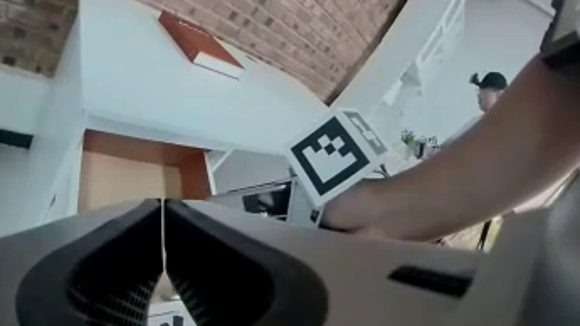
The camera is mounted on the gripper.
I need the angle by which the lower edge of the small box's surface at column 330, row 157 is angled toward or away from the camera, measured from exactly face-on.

7 deg toward

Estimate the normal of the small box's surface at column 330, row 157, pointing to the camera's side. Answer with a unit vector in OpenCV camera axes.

[-0.22, -0.10, -0.97]

